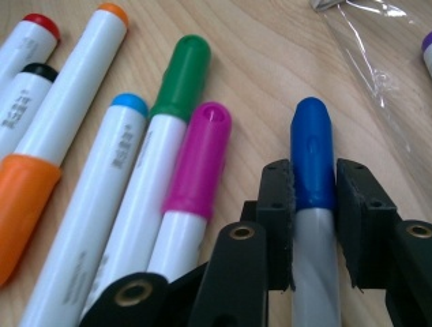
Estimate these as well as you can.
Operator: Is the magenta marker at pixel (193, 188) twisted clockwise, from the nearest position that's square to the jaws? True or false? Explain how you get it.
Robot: Ends: upper (214, 102); lower (170, 281)
Axis, lower to upper (right, down, forward): [0.20, -0.92, 0.35]
Fingers: [0.22, -0.31, 0.93]
Result: true
